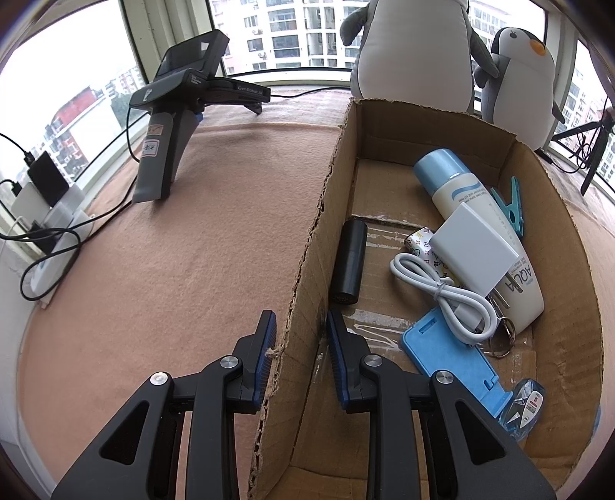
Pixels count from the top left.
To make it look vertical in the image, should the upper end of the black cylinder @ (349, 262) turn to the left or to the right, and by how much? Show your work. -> Ends: upper (355, 218); lower (342, 305)
Result: turn it 8° to the left
